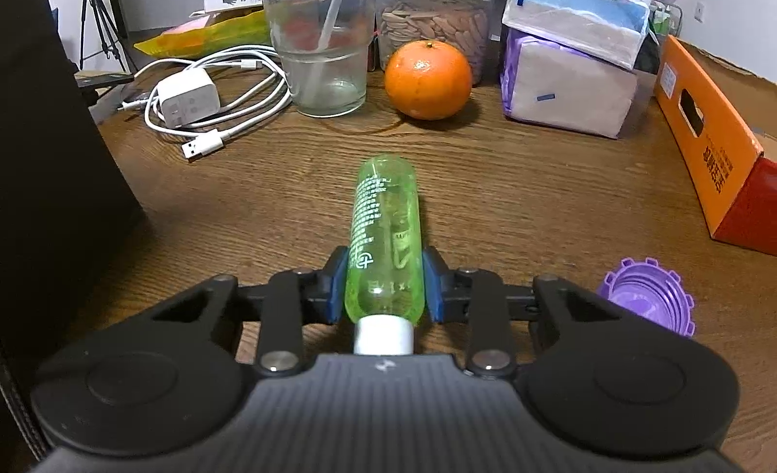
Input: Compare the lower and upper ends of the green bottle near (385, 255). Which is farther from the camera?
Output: upper
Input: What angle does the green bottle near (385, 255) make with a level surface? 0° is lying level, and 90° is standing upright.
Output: 2°
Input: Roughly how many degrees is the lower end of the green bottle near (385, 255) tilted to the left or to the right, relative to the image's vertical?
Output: 3° left
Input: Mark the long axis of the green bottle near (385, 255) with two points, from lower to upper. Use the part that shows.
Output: (380, 355) and (389, 155)
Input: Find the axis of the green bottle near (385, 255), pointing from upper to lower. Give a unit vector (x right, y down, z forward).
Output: [-0.03, 0.80, -0.60]
